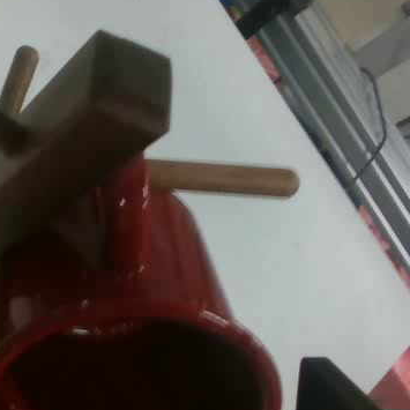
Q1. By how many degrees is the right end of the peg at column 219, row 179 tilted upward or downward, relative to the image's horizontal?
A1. 5° downward

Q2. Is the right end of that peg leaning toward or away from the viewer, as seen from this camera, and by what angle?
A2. 7° away from the viewer

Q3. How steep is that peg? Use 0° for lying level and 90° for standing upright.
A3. 31°

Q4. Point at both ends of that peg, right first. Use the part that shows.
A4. column 299, row 186 and column 144, row 173

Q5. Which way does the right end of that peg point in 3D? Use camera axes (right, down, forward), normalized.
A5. (0.99, 0.10, 0.10)

